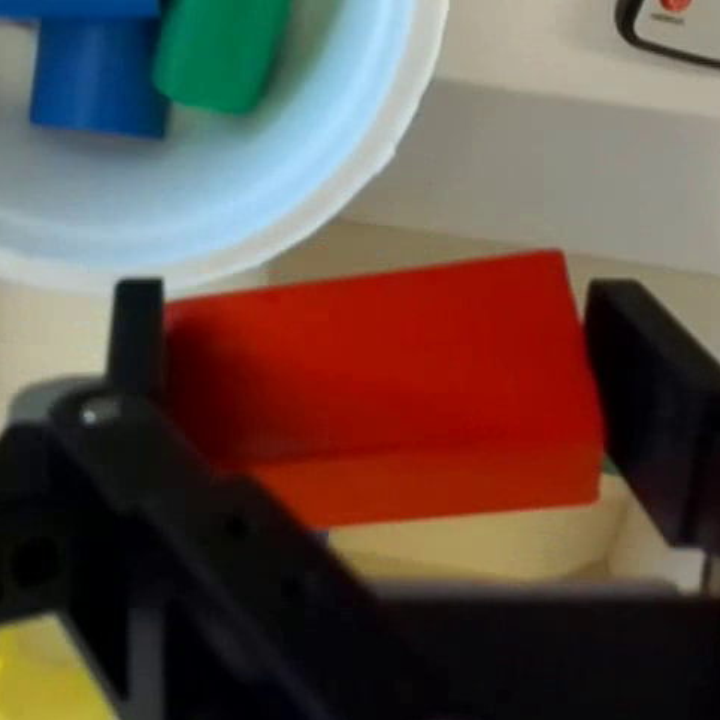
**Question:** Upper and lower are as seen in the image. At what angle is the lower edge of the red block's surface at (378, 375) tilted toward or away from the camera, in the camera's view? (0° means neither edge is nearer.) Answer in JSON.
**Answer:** {"direction": "toward", "degrees": 26}

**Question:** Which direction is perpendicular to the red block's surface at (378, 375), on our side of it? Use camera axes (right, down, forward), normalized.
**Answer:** (-0.04, -0.45, -0.89)

